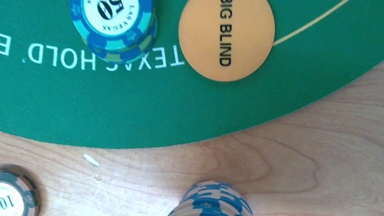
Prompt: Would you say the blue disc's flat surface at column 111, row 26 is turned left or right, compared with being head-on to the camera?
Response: Left

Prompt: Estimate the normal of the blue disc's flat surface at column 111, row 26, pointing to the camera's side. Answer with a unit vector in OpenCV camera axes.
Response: x=-0.08, y=-0.01, z=-1.00

